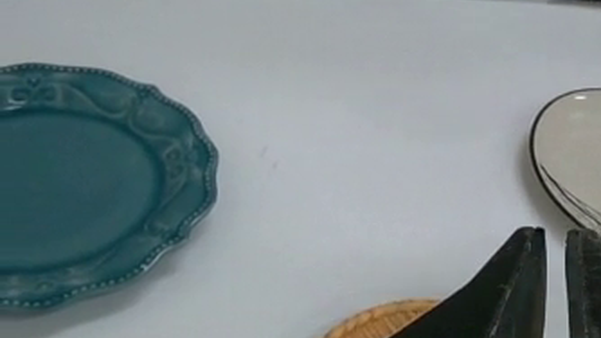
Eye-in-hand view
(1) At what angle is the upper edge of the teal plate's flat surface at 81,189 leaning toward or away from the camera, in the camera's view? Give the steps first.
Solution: Normal (right, down, forward): [0.08, -0.66, -0.74]
Result: away by 40 degrees
